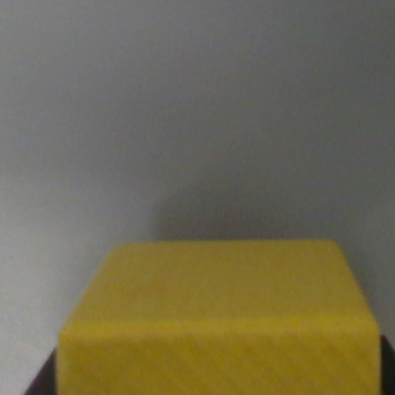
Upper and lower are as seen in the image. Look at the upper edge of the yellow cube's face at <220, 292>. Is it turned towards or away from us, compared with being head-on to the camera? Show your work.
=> Normal (right, down, forward): [-0.01, -0.98, -0.22]
Result: Away
